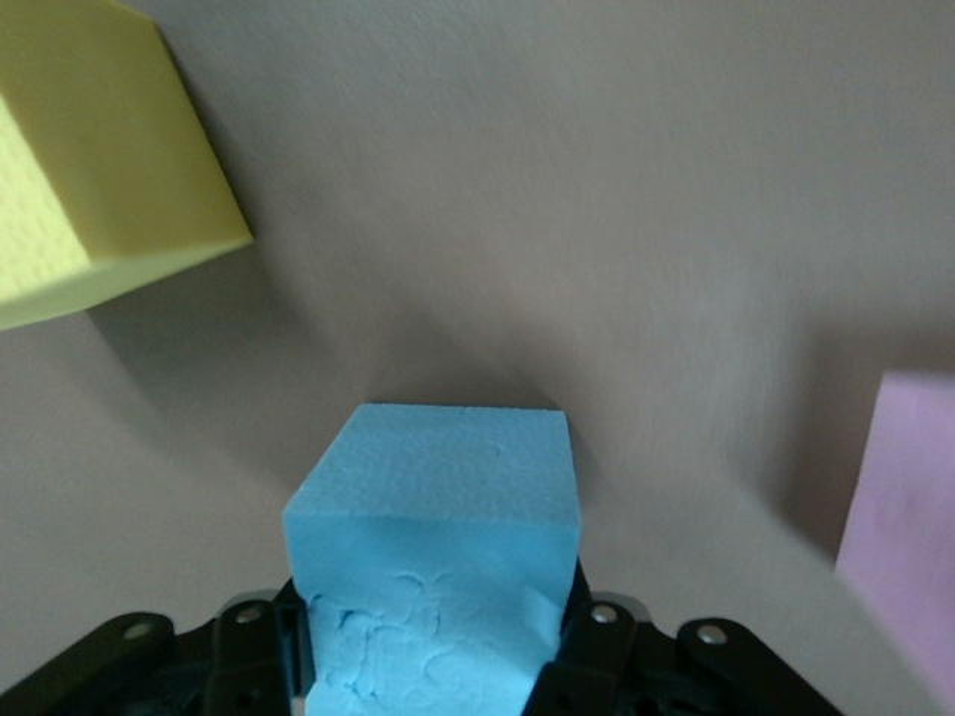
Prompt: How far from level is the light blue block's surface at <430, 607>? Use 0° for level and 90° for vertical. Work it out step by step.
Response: Normal (right, down, forward): (-0.06, 0.29, -0.96)
Up: (-0.12, 0.26, -0.96)
Result: 4 degrees

